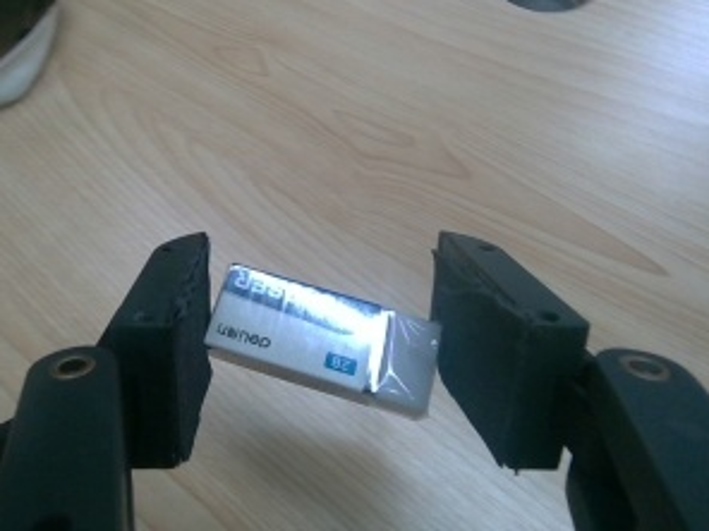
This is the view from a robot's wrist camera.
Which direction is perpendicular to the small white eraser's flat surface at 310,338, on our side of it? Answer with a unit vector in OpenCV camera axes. (0.06, -0.45, -0.89)
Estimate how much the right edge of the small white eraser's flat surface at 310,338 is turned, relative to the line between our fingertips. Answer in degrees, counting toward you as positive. 5
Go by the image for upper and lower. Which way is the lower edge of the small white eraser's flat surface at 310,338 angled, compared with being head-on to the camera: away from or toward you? toward
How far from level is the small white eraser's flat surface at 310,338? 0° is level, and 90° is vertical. 2°
